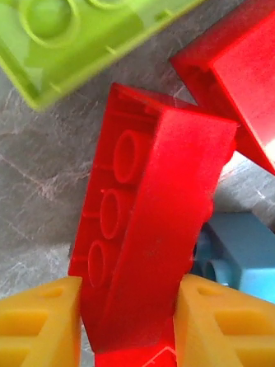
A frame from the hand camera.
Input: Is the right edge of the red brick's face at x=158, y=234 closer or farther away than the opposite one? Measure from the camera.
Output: Farther away.
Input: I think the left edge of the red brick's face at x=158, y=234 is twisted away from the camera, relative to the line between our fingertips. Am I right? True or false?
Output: False.
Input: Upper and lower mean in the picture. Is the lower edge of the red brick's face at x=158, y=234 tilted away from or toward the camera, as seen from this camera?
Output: Away from the camera.
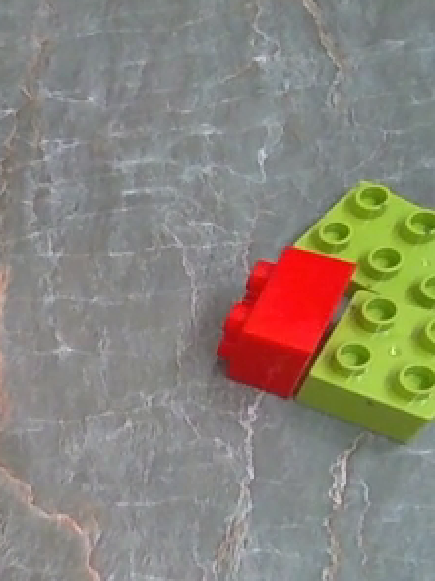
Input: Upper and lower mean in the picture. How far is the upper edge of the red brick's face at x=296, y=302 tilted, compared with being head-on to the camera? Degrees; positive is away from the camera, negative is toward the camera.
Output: 29
